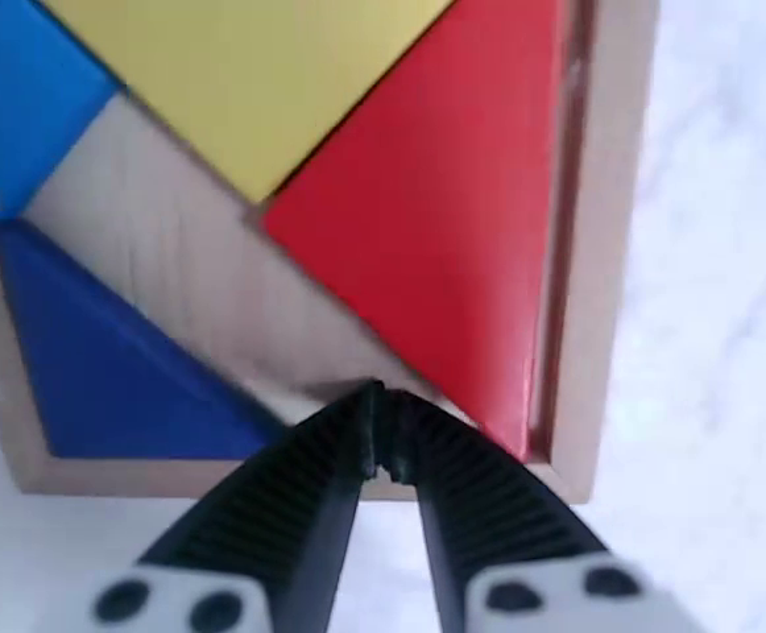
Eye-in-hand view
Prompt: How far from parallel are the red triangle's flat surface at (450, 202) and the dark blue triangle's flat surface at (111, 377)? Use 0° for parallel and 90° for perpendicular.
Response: 1 deg

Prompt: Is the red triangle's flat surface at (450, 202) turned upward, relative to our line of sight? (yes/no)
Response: no

